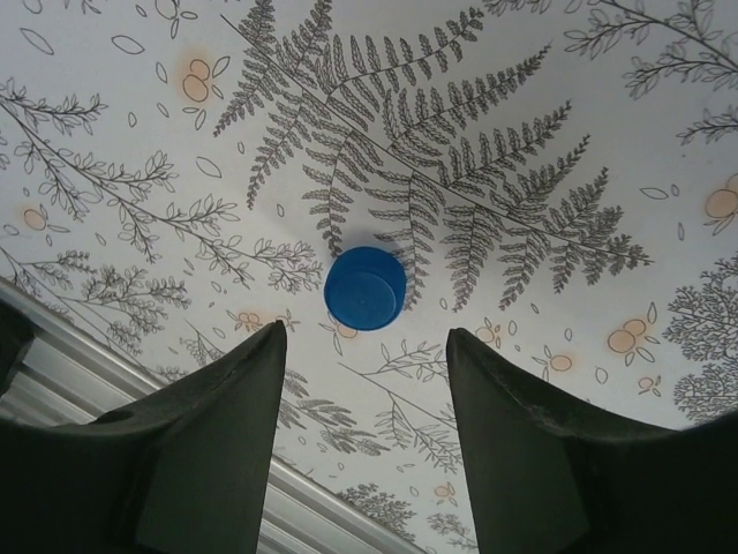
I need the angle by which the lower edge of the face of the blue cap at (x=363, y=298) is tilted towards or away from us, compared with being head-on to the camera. 27 deg away
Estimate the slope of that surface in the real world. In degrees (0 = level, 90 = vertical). 4 deg
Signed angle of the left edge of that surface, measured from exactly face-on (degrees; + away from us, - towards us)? 9
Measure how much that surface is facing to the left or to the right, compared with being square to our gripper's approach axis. 7 deg left
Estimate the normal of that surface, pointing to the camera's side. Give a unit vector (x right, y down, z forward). [-0.13, 0.41, -0.90]
